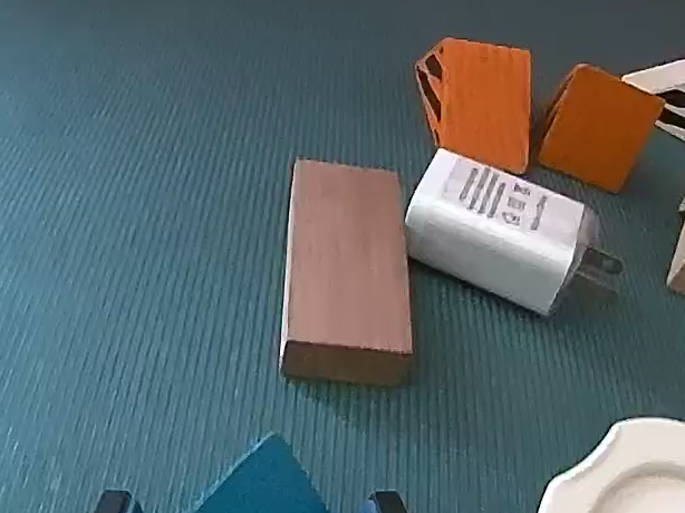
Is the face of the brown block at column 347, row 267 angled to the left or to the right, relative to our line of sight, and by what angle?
Right by 11 deg

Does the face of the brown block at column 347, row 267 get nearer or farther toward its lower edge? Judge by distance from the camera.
Nearer

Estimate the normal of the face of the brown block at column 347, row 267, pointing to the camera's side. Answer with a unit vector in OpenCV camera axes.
(0.14, -0.67, -0.73)

